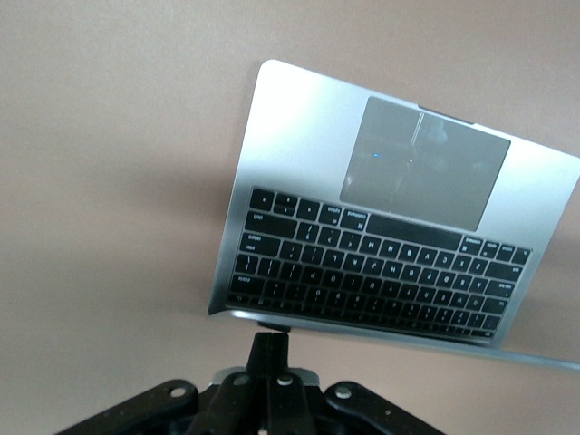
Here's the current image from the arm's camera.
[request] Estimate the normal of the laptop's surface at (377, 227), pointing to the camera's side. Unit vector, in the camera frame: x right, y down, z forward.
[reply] (0.16, 0.27, -0.95)
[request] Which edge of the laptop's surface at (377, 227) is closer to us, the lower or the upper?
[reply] upper
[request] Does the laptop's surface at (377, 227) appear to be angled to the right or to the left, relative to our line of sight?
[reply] right
